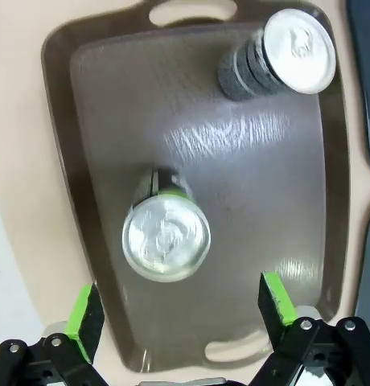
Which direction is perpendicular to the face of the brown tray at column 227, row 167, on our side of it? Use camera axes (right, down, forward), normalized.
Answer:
[0.14, 0.24, -0.96]
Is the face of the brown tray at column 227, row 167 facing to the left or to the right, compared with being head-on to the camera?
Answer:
Right
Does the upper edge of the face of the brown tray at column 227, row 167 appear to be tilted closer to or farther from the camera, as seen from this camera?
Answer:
Closer
